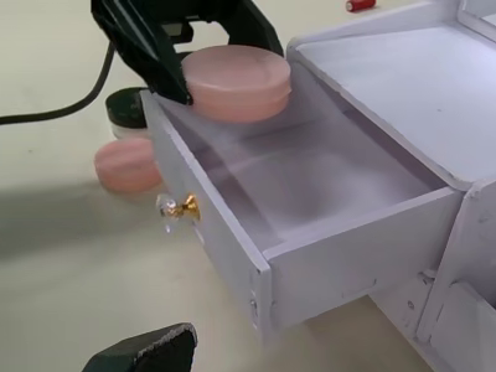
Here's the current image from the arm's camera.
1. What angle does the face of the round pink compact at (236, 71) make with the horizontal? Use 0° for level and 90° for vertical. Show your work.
Normal (right, down, forward): (-0.02, -0.80, -0.59)
Up: (-0.04, -0.80, -0.59)
Result: 2 deg
